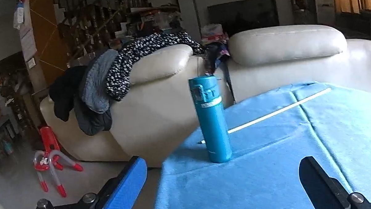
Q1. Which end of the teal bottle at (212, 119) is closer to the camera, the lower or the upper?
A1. upper

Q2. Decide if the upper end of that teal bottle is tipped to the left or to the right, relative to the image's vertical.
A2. left

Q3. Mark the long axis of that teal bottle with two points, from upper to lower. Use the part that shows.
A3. (201, 76) and (223, 162)

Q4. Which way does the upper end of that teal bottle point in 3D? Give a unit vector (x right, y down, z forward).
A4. x=-0.27, y=-0.86, z=-0.43

